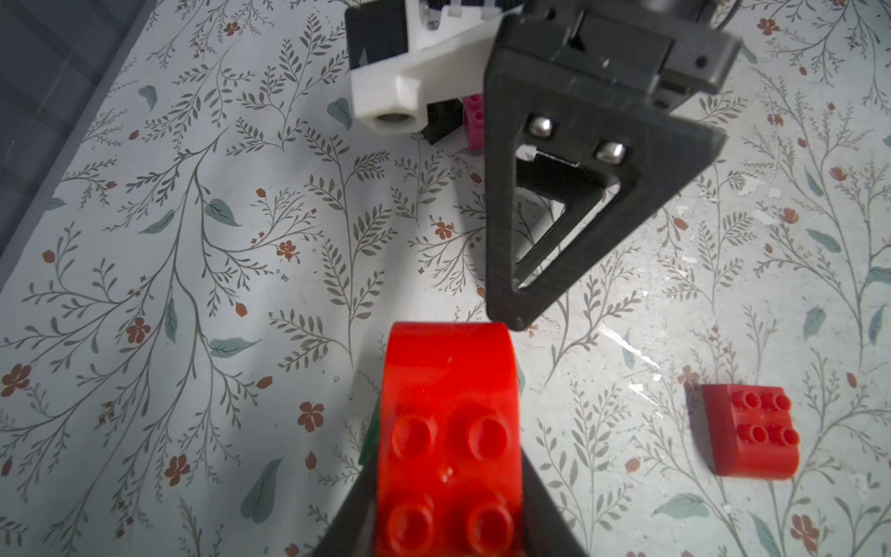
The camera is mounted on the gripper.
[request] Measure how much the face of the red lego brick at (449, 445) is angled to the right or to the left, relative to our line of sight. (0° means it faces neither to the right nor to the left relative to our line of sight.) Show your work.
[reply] Normal (right, down, forward): [0.00, -0.33, -0.94]
Result: right by 1°
